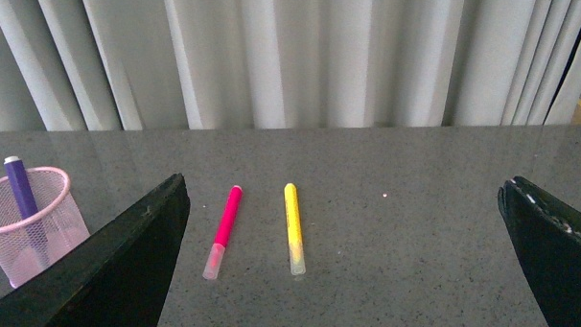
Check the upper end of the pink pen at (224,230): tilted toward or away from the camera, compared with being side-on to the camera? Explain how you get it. Ends: upper (238,186); lower (208,279)
Axis, lower to upper (right, down, forward): x=0.10, y=-0.62, z=0.78
Result: Away.
